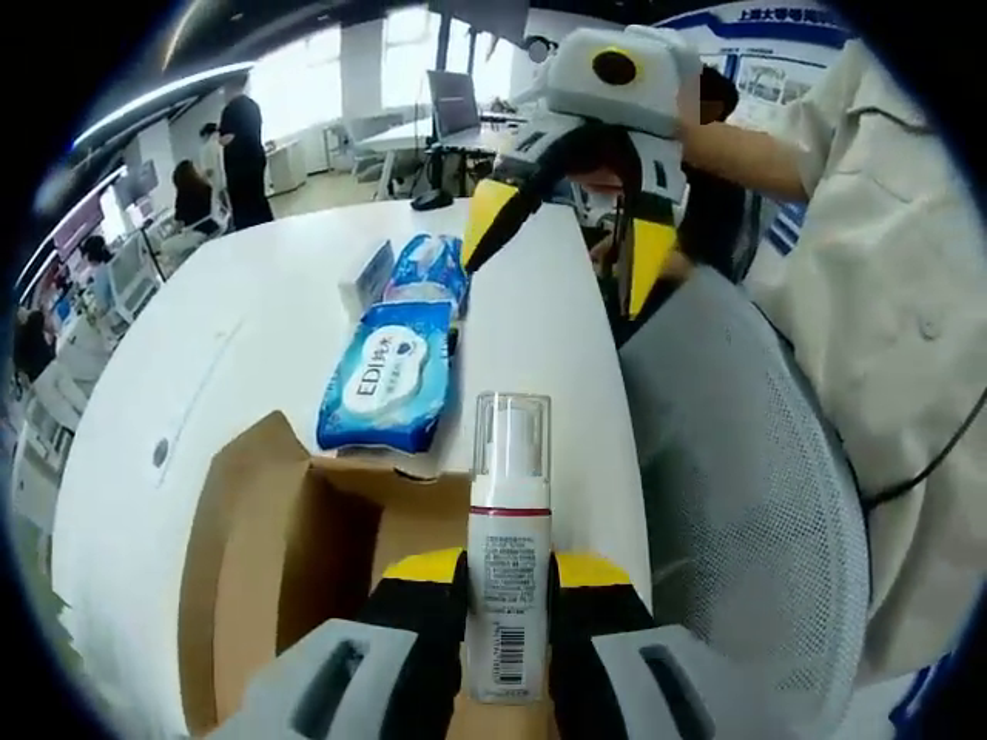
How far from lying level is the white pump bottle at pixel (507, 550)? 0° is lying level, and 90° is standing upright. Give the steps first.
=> Ends: upper (507, 392); lower (508, 703)
Axis, lower to upper (right, down, forward): (0.02, -0.90, 0.44)
Up: (0.03, -0.65, -0.76)
Result: 14°
